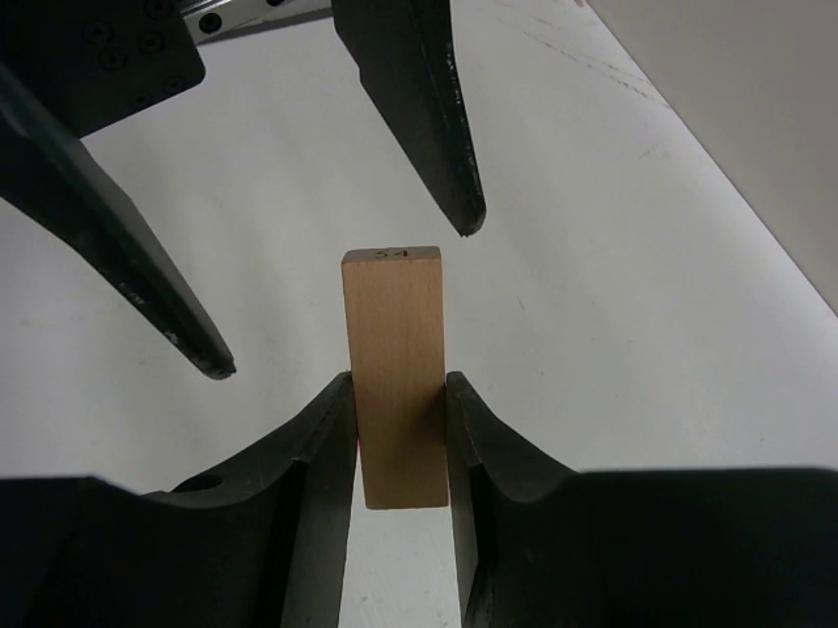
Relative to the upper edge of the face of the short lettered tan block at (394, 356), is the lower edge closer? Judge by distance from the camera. No.
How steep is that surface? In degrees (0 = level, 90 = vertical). 42 degrees.
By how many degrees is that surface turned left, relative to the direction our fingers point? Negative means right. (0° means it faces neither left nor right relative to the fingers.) -4
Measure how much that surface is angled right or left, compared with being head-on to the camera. 0 degrees.
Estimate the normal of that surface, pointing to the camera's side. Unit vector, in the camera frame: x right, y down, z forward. [0.04, 0.30, -0.95]
